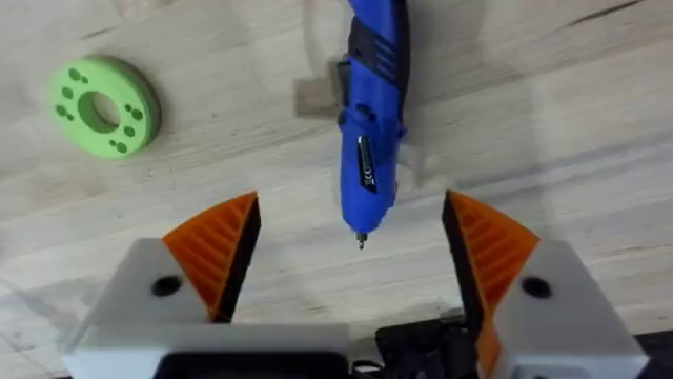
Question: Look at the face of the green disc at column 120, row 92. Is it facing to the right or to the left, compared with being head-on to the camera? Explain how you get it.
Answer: Normal (right, down, forward): [-0.09, 0.46, -0.88]
Result: to the left

